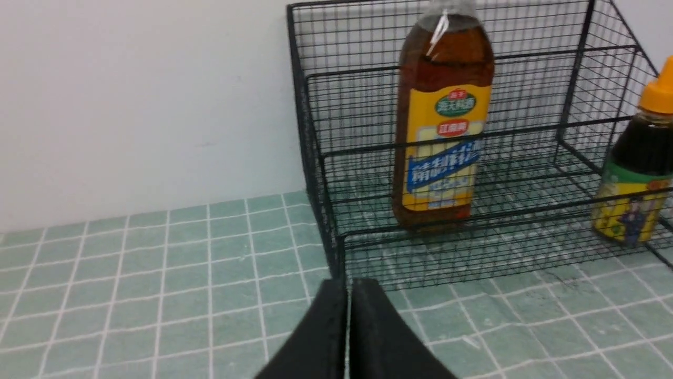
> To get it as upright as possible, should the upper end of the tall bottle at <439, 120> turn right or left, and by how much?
Turn it 1 deg right
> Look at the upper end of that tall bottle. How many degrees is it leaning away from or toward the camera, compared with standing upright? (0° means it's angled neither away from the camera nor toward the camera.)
2 deg toward the camera
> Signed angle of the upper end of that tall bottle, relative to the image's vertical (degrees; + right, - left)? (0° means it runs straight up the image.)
6
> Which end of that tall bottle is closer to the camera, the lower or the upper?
The upper end
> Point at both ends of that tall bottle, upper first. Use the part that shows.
<452, 2> and <427, 228>
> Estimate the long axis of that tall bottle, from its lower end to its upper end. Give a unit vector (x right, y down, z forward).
x=-0.02, y=-0.83, z=-0.56
